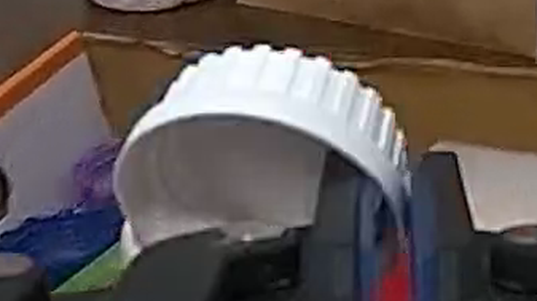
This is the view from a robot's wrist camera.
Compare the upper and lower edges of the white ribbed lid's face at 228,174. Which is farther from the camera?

Lower

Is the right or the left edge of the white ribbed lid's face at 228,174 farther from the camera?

Left

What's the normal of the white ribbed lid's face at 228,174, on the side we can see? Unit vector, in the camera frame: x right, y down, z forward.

x=-0.33, y=0.55, z=-0.76

